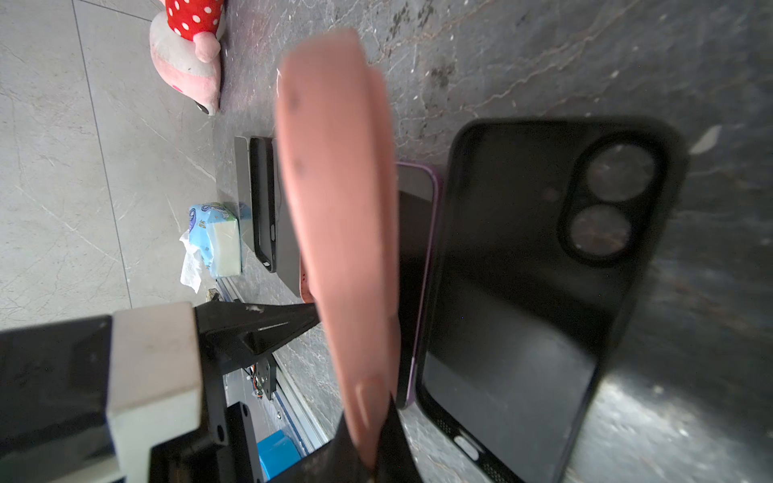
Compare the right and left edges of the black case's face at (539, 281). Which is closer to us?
right

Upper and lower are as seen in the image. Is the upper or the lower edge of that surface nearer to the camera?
upper

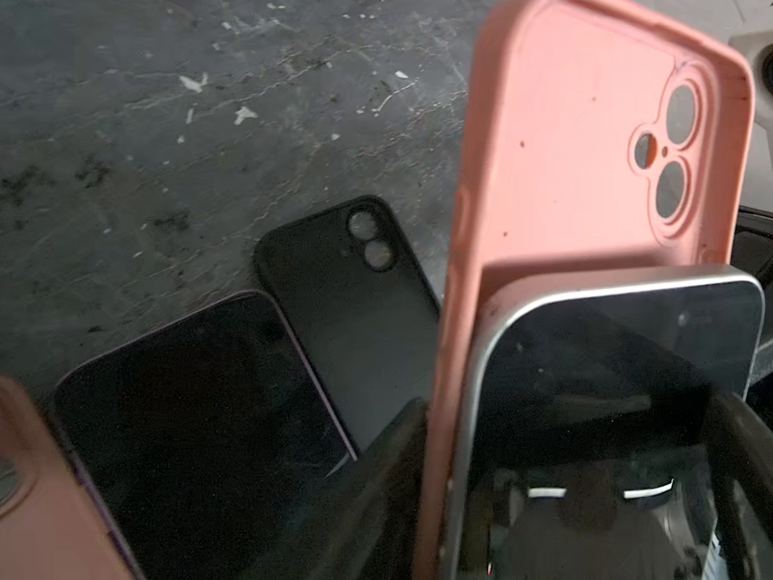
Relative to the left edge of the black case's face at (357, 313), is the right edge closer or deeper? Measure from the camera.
deeper

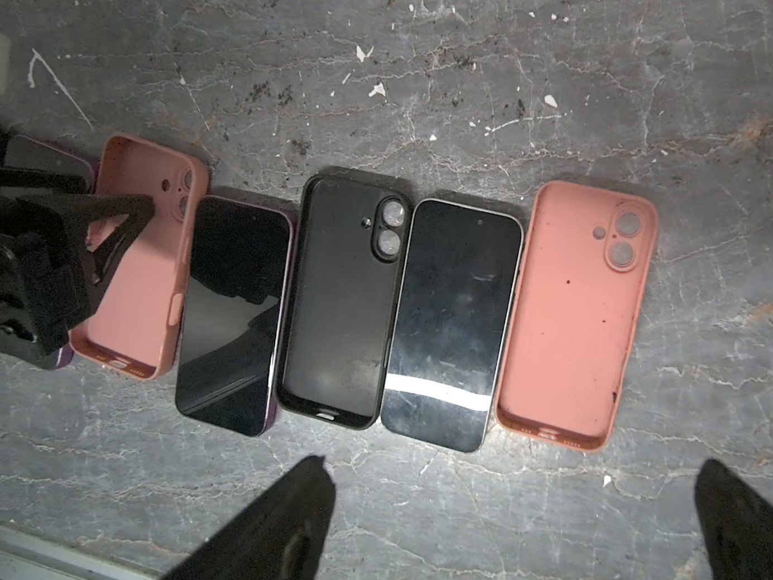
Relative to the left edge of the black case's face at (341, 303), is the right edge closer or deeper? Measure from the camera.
closer

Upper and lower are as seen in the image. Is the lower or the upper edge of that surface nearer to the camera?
upper

